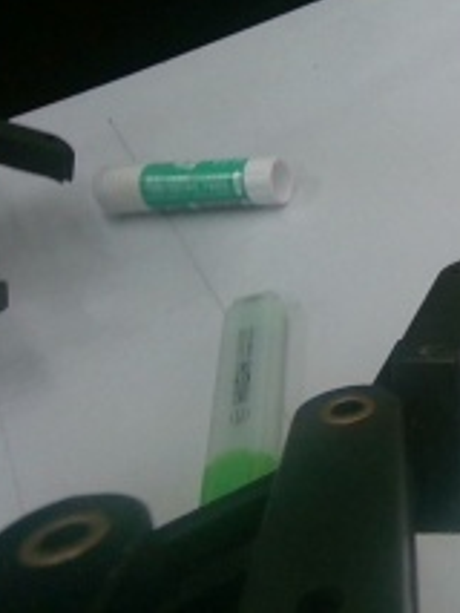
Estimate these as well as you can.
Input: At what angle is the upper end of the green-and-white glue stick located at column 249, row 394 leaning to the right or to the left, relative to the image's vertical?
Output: Right by 5 degrees.
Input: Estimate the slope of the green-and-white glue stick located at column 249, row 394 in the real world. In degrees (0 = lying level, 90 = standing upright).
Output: 0 degrees.
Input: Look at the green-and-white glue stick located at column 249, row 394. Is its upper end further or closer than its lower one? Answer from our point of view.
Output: Further.
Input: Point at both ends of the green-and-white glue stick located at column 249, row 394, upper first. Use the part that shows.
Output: column 259, row 293 and column 239, row 500
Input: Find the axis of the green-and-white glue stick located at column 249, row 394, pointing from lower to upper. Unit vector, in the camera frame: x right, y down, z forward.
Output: x=0.08, y=-0.75, z=0.65
